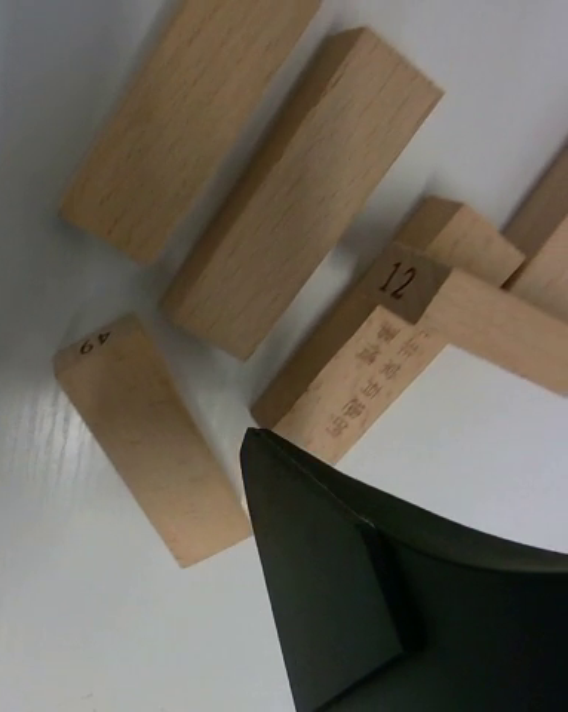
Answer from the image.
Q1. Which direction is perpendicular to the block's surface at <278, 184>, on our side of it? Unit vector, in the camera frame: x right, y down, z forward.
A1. [0.38, 0.40, -0.84]

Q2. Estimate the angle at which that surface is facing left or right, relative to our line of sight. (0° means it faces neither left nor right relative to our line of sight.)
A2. 23 degrees right

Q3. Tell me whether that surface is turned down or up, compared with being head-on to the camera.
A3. down

